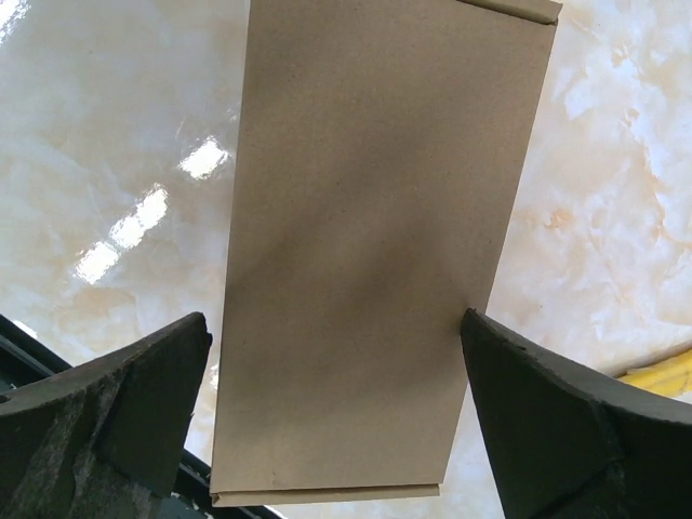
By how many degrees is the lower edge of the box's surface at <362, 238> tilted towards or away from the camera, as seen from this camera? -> 12 degrees away
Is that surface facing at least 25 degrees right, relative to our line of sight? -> no
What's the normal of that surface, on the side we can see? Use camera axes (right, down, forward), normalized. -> (0.19, 0.25, -0.95)
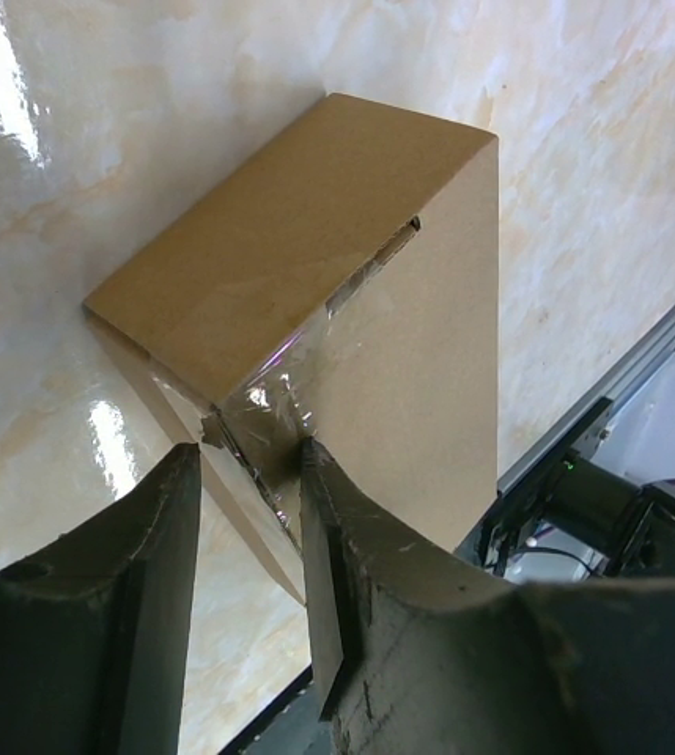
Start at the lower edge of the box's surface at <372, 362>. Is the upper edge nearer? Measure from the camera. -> yes
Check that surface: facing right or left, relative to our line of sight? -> right
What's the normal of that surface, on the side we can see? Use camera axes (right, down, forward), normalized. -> (0.72, 0.43, -0.54)
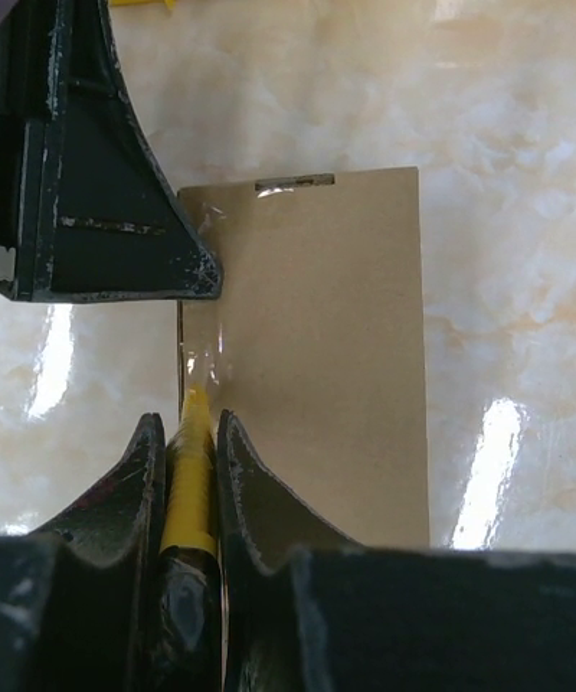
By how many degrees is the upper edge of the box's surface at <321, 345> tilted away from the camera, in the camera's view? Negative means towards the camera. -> 2
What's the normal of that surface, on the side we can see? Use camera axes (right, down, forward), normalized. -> (-0.08, -0.03, -1.00)
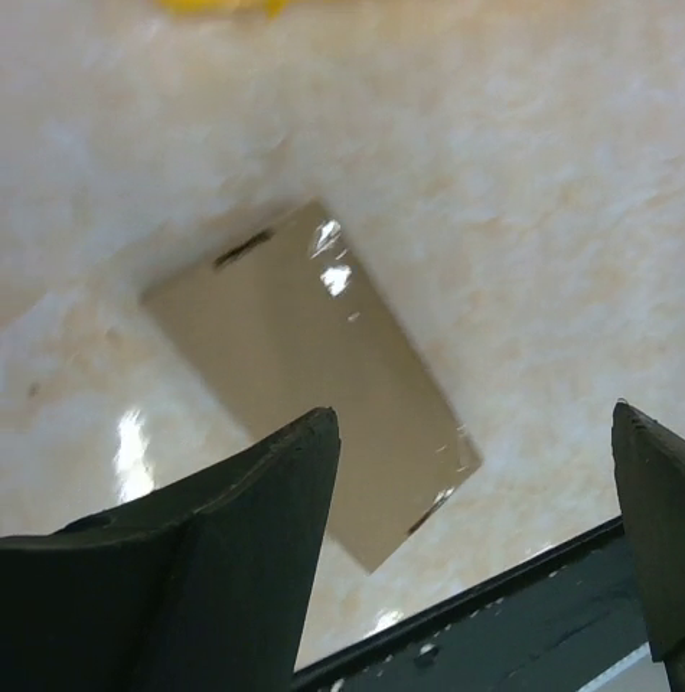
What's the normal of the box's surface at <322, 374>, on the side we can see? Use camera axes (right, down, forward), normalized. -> (0.36, 0.09, -0.93)
